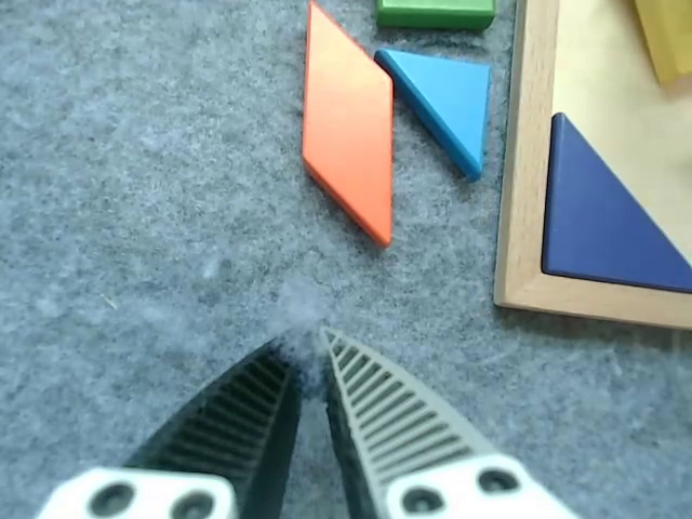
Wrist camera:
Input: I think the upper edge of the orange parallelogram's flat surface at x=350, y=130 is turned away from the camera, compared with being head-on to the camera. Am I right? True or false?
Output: true
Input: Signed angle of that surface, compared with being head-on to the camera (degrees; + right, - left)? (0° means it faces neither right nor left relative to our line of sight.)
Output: 3
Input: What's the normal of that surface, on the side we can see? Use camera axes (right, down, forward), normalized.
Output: x=0.04, y=-0.15, z=-0.99
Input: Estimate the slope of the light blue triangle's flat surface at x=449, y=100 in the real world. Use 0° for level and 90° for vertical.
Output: 2 degrees
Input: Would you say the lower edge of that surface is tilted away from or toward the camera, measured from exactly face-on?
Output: toward the camera
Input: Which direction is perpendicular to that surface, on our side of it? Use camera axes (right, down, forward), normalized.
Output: x=0.06, y=-0.16, z=-0.99
